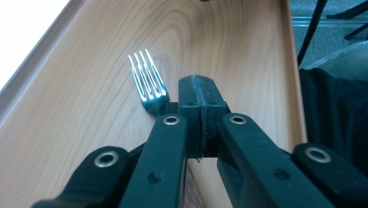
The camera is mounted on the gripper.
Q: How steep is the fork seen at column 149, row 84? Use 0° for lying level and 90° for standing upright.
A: 9°
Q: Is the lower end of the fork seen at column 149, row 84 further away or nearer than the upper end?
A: nearer
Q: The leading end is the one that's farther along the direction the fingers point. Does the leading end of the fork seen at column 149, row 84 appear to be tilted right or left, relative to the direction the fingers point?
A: left
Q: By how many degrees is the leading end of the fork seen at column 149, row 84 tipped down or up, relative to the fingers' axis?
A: 31° up
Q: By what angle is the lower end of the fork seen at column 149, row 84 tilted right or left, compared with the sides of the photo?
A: 22° right
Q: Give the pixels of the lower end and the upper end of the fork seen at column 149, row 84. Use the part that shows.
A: column 161, row 114 and column 136, row 52
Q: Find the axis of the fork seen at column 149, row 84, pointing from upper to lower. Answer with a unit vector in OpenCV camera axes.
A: [0.37, 0.70, -0.61]
